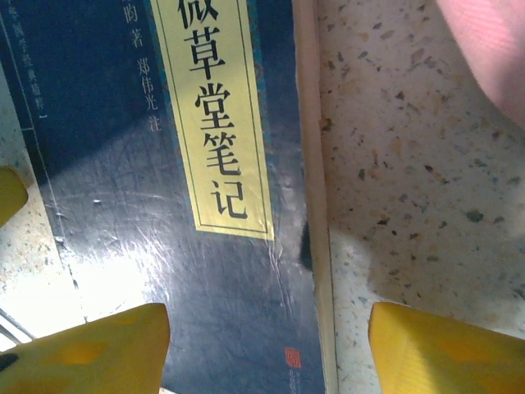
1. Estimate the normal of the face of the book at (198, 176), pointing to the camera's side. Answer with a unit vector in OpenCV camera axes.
[-0.43, 0.30, -0.85]
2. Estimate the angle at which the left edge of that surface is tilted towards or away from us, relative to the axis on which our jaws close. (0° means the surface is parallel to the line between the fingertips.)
Away by 25 degrees.
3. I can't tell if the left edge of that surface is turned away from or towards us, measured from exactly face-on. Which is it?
Away.
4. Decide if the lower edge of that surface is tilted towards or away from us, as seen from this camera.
Away.
